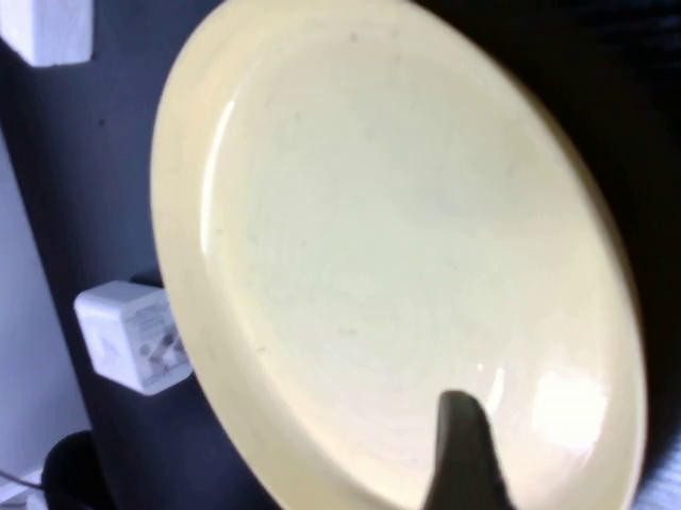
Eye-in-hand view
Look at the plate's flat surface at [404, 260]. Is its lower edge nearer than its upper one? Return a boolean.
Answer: false
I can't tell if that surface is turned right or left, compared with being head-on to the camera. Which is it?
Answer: left
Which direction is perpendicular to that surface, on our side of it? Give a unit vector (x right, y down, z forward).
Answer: x=-0.69, y=0.32, z=-0.65
